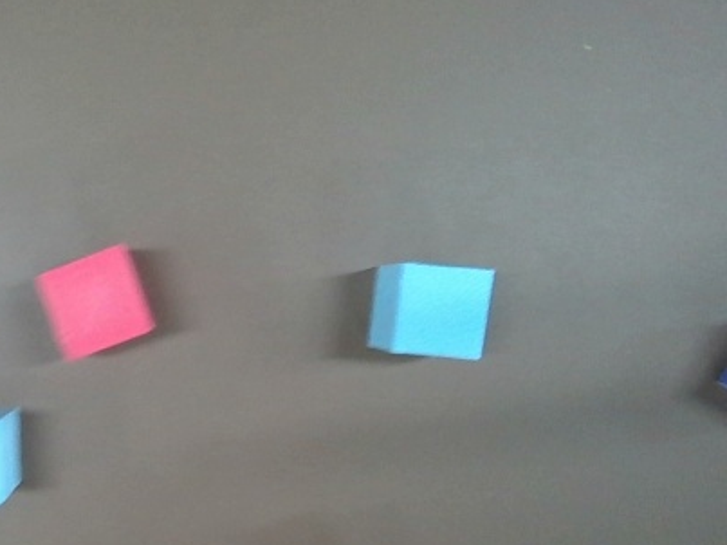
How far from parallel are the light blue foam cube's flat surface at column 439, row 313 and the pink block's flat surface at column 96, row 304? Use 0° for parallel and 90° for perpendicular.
1 degree.

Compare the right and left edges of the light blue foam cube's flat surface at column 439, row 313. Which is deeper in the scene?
Right.

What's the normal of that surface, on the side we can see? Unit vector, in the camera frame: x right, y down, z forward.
[0.25, -0.01, -0.97]

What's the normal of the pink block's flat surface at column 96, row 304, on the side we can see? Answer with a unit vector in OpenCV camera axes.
[0.27, -0.01, -0.96]

